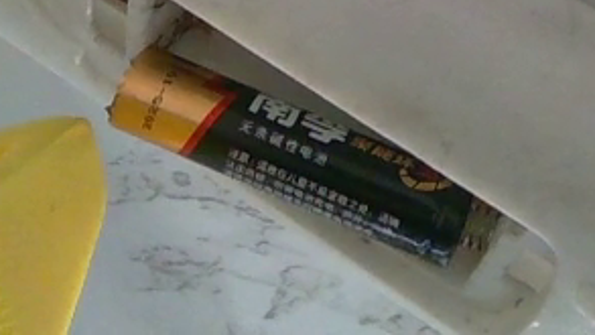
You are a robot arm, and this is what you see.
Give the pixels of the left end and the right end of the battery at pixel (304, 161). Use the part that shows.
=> (123, 79) and (487, 243)
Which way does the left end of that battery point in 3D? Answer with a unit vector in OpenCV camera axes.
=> x=-0.90, y=-0.41, z=0.15
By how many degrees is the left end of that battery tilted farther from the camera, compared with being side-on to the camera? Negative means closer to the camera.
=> 9
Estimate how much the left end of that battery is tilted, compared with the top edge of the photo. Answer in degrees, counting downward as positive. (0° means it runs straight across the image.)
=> -24
